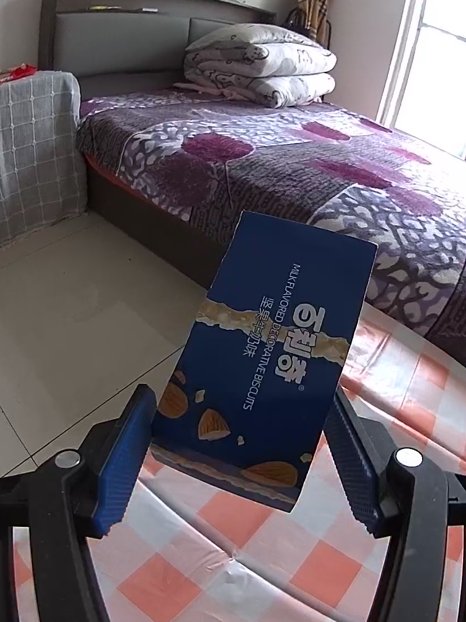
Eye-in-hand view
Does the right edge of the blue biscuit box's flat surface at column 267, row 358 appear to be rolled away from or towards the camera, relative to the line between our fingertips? towards the camera
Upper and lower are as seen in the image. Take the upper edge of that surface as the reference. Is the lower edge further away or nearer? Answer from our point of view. nearer
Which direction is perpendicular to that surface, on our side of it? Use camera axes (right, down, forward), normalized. [-0.16, -0.34, -0.93]
